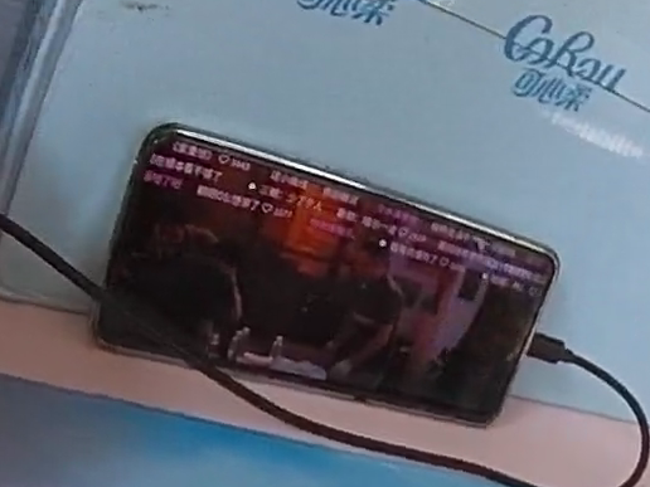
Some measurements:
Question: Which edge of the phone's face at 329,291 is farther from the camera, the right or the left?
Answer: Right.

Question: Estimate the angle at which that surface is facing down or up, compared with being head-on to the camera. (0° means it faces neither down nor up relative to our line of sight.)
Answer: Down by 14°.

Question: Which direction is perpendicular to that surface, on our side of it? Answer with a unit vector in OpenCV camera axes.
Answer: (0.30, 0.19, -0.93)

